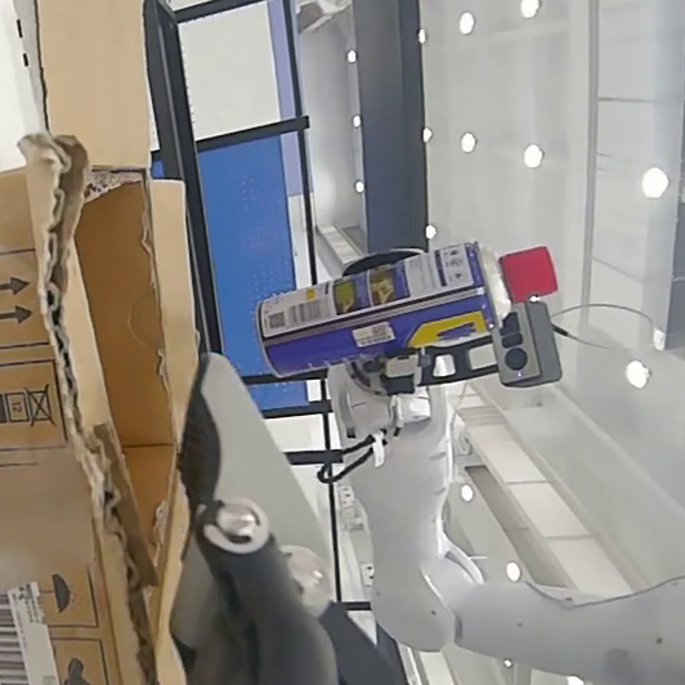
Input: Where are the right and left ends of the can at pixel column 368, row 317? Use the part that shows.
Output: column 491, row 287 and column 261, row 343
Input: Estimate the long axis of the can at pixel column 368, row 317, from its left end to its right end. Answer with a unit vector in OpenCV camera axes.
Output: [0.96, -0.23, -0.19]
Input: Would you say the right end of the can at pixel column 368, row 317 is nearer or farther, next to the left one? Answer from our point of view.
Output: Nearer.
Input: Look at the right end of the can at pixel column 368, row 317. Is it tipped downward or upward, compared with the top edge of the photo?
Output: Upward.
